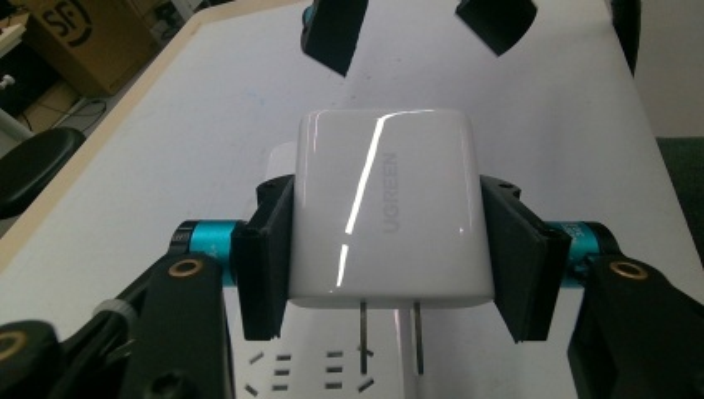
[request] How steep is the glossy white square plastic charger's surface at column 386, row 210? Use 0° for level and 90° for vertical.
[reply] 21 degrees
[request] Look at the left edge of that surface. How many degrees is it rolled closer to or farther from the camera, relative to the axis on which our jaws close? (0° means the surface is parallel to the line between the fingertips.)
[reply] 6 degrees farther
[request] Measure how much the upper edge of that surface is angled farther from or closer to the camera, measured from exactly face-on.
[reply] 18 degrees farther
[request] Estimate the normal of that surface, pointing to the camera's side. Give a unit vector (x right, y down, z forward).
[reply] (-0.11, -0.33, -0.94)
